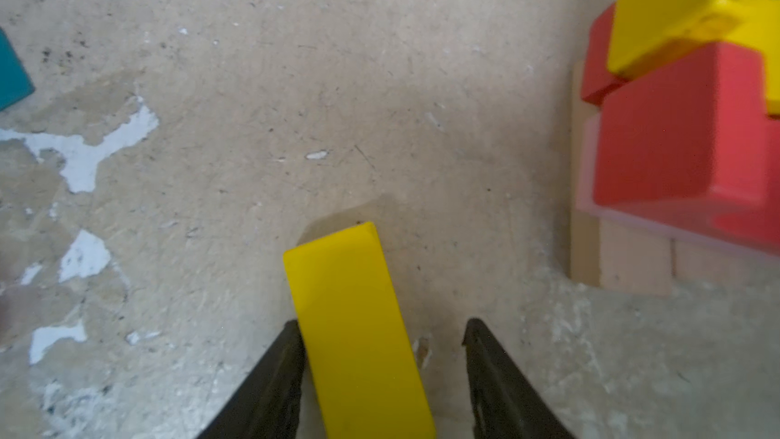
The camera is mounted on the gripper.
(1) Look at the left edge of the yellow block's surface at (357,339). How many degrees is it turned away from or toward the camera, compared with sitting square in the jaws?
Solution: toward by 2 degrees
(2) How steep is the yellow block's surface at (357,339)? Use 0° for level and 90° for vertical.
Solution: 2 degrees
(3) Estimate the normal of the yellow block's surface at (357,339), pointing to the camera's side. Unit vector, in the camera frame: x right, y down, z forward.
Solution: (0.06, -0.03, -1.00)
